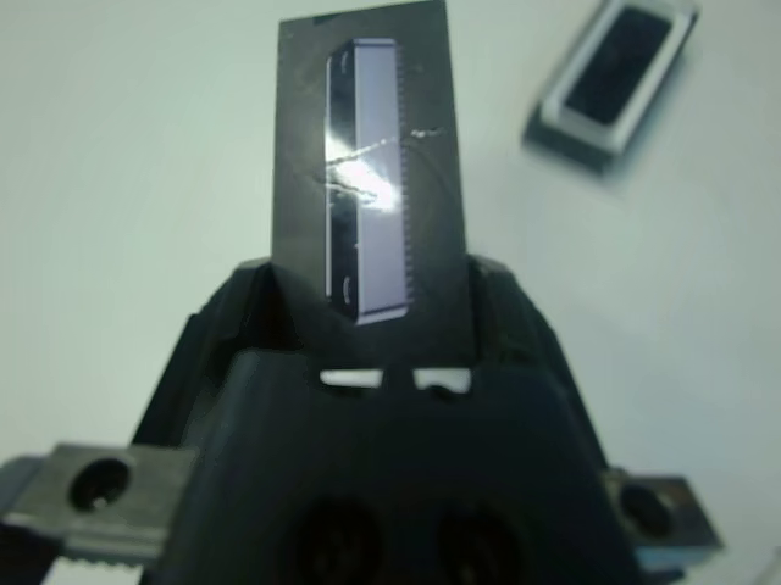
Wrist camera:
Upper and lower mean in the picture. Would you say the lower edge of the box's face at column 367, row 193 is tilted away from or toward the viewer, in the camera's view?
toward

